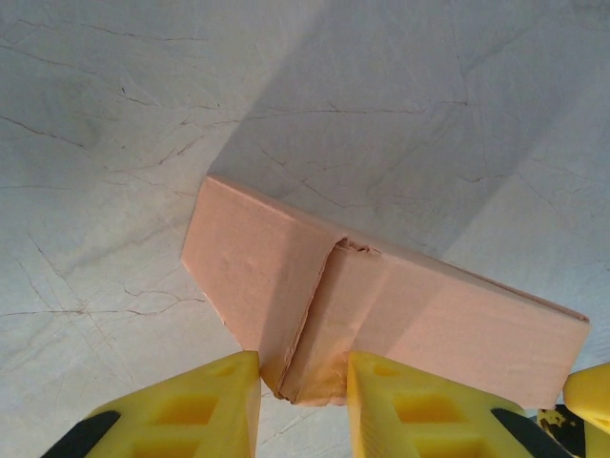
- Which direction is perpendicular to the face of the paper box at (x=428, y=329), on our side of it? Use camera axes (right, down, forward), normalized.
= [0.49, 0.25, -0.84]
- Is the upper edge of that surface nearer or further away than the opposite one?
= Nearer.
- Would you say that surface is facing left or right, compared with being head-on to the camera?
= Right.
